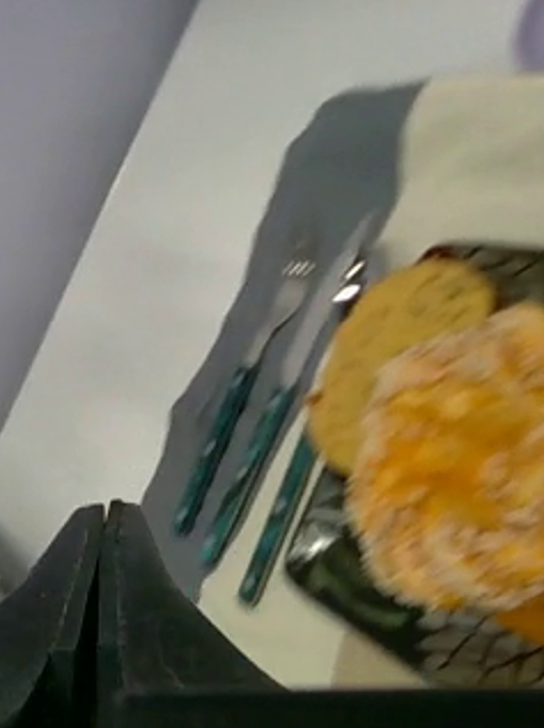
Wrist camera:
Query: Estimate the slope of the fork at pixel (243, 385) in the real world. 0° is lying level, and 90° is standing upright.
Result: 2 degrees.
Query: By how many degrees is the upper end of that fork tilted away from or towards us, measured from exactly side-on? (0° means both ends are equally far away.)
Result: 6 degrees away.
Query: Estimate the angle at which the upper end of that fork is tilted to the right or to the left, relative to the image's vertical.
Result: 25 degrees right.
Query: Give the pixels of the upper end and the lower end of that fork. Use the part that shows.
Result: (314, 235) and (174, 532)
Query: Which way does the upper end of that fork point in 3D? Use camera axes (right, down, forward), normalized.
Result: x=0.42, y=-0.90, z=0.13
